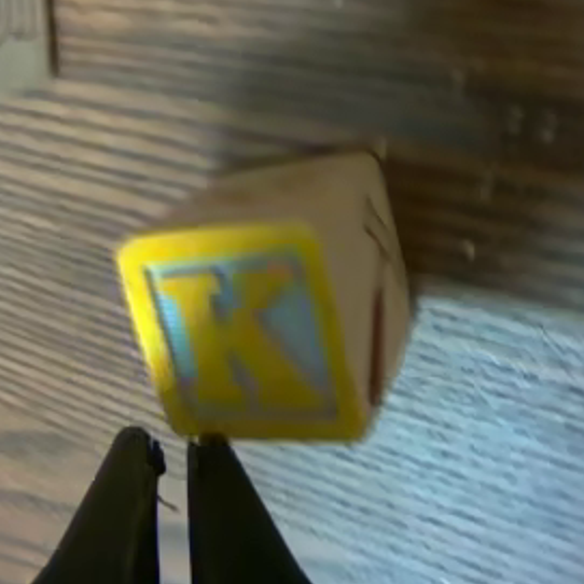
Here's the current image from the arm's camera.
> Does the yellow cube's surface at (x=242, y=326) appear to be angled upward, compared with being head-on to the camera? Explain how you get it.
Normal (right, down, forward): [-0.26, 0.39, -0.88]
Result: no
